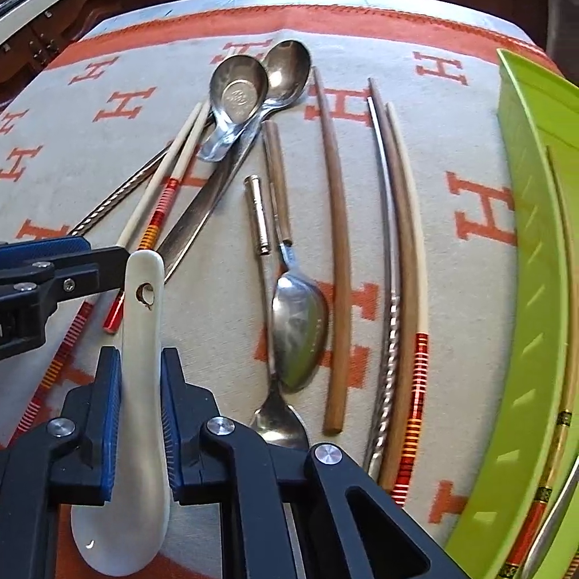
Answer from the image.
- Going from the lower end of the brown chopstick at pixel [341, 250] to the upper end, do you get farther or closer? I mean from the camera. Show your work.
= Ends: upper [313, 67]; lower [330, 435]
Axis, lower to upper (right, down, forward): [0.07, -0.89, 0.46]
Result: Farther
